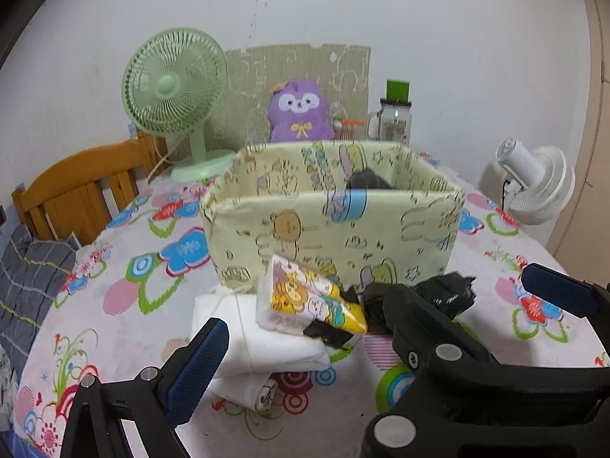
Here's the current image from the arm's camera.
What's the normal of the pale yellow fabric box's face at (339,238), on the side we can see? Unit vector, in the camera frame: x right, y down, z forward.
[0.04, 0.54, -0.84]
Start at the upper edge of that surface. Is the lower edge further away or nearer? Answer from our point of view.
further away
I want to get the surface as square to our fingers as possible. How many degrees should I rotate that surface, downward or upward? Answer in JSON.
{"turn": "up", "degrees": 22}
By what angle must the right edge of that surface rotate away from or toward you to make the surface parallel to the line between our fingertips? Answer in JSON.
{"turn": "toward", "degrees": 7}
